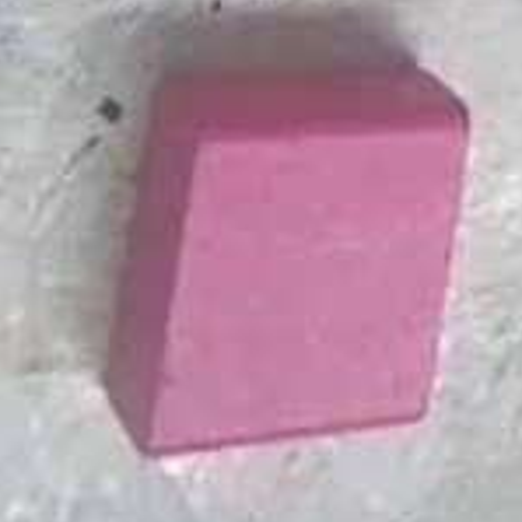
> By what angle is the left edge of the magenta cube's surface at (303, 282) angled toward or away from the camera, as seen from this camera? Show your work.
Normal (right, down, forward): (0.26, 0.38, -0.89)
Result: 17° toward
